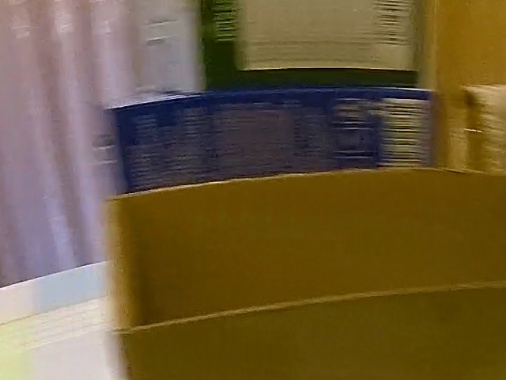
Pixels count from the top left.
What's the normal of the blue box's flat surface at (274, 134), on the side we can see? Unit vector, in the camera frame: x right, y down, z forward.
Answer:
(0.31, 0.19, -0.93)
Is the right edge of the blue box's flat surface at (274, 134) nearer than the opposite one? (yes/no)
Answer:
No.
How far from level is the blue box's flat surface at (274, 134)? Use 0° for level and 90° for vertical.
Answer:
90 degrees.
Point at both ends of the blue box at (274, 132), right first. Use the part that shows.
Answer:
(434, 131) and (116, 151)
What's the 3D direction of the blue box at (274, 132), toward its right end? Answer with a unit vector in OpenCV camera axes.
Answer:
(0.95, -0.11, 0.30)
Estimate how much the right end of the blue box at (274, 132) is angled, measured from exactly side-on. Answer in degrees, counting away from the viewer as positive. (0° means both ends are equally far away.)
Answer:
21
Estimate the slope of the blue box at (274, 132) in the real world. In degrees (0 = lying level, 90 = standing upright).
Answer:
1 degree.
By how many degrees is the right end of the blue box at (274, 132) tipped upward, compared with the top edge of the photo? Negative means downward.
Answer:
4
